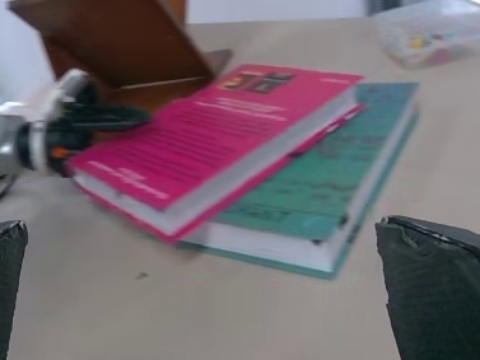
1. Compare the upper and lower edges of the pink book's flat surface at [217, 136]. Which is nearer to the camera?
lower
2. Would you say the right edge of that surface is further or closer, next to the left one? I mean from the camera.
closer
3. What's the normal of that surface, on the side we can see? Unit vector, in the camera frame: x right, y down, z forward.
x=-0.18, y=-0.83, z=-0.53
